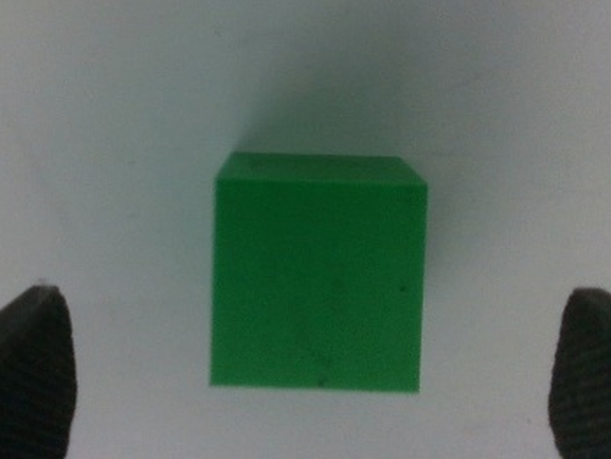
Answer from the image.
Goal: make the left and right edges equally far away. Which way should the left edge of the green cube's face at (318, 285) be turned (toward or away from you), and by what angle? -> turn it 3° away from me
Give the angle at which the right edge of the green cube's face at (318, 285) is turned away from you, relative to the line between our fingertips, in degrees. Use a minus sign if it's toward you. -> -1
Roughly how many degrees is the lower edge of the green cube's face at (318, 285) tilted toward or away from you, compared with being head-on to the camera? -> 15° away
